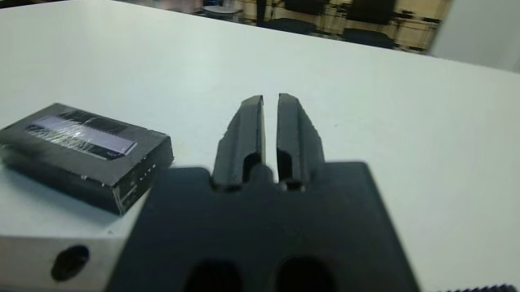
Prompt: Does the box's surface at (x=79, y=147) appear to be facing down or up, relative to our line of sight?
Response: Up.

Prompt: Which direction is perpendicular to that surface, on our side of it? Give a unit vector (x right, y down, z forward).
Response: x=0.07, y=-0.78, z=-0.62

